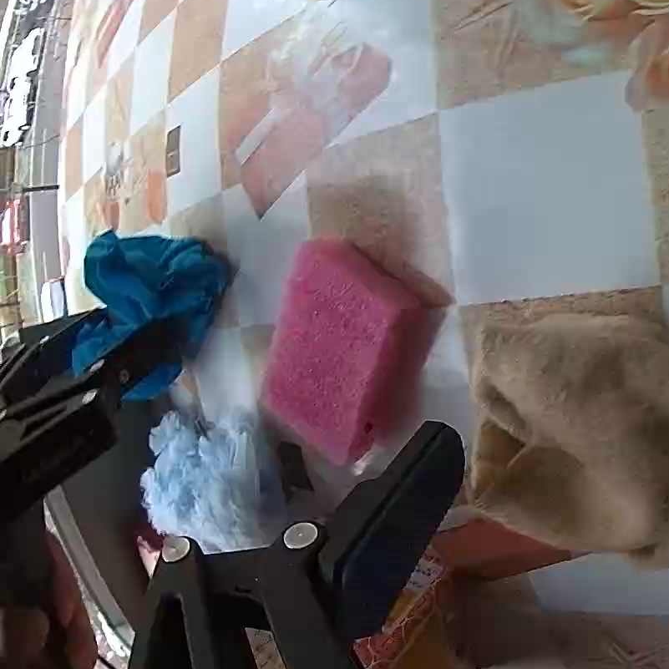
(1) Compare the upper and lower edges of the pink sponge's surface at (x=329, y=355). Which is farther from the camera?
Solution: the lower edge
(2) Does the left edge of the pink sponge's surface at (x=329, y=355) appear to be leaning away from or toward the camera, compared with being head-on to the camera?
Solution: away from the camera
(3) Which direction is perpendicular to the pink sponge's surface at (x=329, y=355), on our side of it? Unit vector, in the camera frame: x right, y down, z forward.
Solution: [-0.65, 0.21, -0.73]
